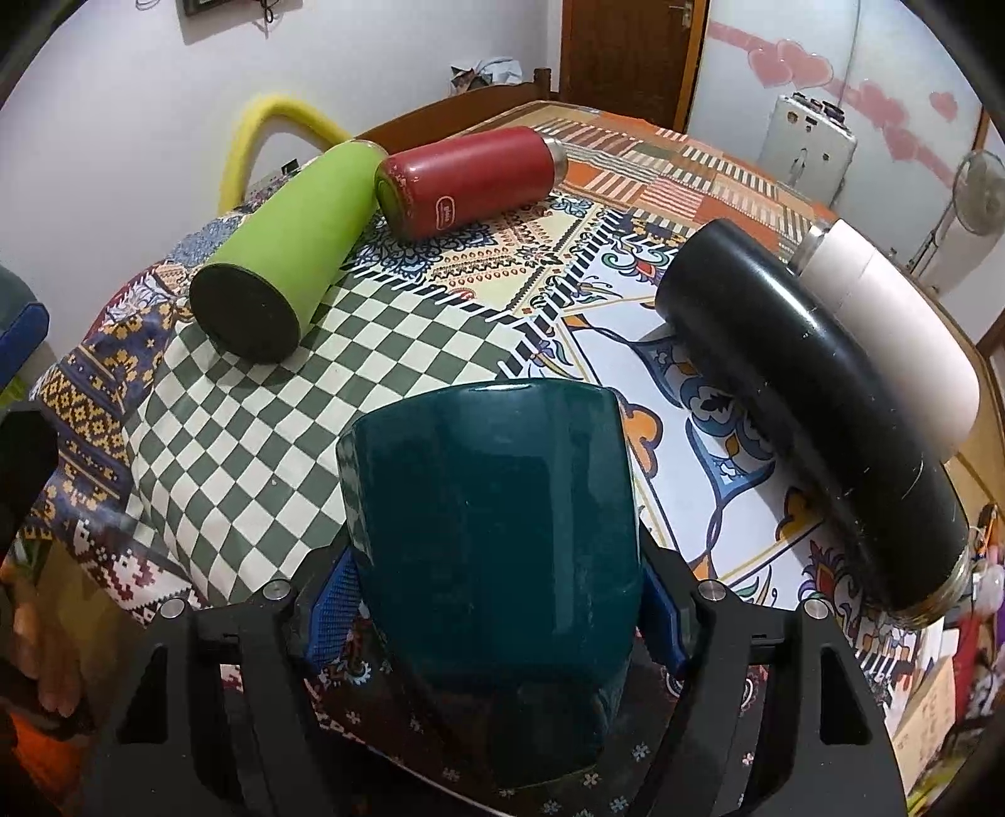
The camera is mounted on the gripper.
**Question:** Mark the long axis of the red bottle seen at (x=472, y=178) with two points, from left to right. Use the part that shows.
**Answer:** (x=382, y=211) and (x=566, y=154)

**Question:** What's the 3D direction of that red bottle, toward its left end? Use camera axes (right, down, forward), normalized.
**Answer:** (-0.82, 0.50, -0.28)

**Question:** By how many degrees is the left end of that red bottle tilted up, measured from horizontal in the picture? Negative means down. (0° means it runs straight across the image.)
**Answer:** -17

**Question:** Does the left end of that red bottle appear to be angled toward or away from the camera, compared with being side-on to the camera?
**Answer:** Toward

